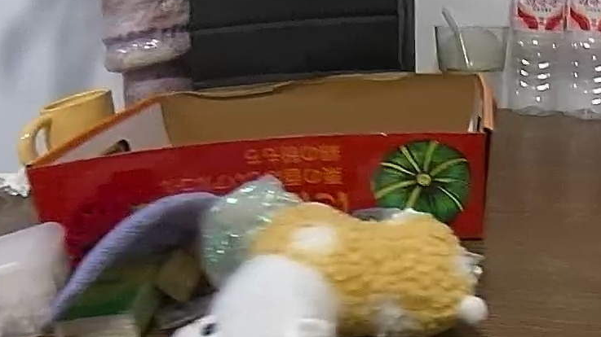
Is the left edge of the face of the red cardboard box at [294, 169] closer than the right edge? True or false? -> False.
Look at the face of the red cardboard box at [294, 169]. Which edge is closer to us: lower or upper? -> Upper.
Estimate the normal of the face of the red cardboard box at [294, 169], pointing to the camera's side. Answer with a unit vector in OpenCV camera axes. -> x=-0.24, y=0.35, z=-0.91
